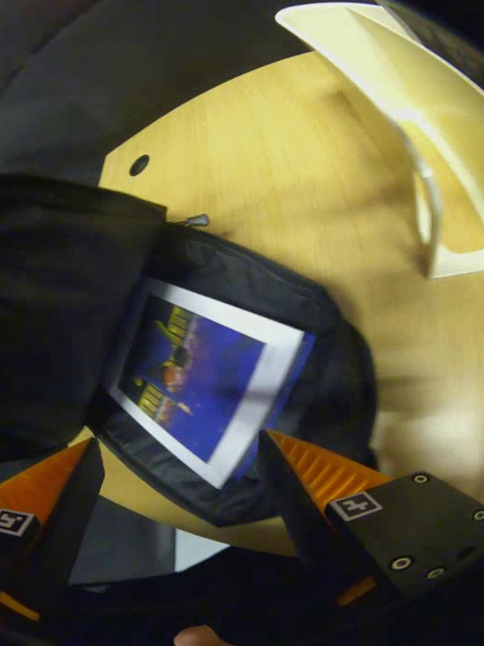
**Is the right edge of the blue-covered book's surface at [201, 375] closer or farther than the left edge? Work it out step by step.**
Normal (right, down, forward): x=-0.50, y=-0.06, z=-0.87
Result: closer

